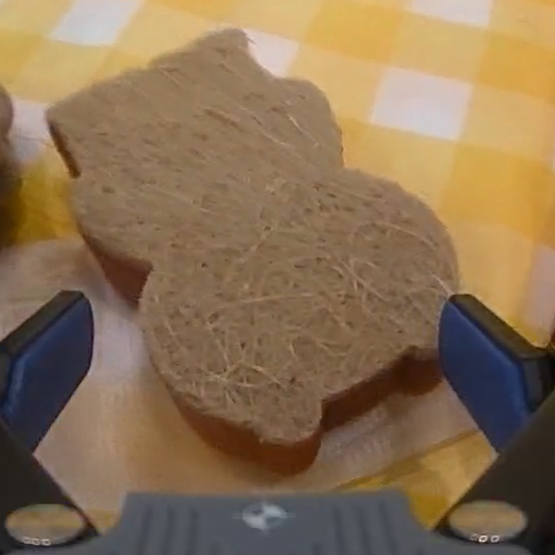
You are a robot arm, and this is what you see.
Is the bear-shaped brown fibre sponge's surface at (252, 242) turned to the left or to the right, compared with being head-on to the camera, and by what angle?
Left by 4 deg

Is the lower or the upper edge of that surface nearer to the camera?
Lower

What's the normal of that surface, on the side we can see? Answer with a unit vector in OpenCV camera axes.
x=-0.04, y=-0.49, z=-0.87

